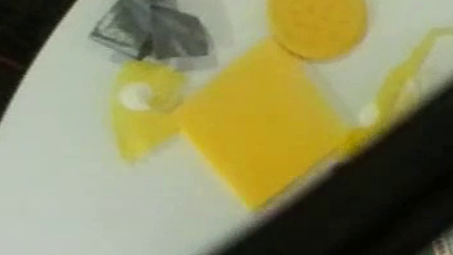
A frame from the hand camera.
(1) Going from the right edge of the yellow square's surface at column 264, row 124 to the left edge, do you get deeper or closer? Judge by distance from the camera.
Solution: Deeper.
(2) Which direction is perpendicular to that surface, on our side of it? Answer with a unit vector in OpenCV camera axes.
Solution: x=-0.31, y=-0.02, z=-0.95
